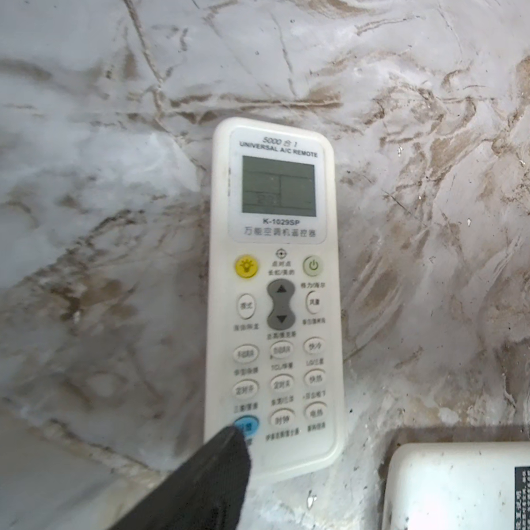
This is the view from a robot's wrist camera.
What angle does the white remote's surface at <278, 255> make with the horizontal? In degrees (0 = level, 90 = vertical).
1°
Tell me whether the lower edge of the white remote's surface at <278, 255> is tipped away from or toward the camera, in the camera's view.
toward the camera
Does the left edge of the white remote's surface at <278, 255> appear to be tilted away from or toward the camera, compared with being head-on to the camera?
toward the camera
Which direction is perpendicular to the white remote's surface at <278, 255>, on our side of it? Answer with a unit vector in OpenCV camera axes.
(0.19, -0.16, -0.97)
